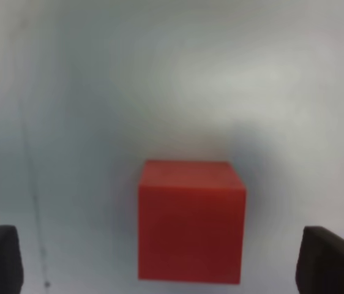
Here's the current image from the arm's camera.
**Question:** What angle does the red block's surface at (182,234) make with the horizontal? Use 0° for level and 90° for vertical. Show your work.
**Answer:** Normal (right, down, forward): (-0.04, 0.21, -0.98)
Up: (0.01, 0.25, -0.97)
Result: 4°

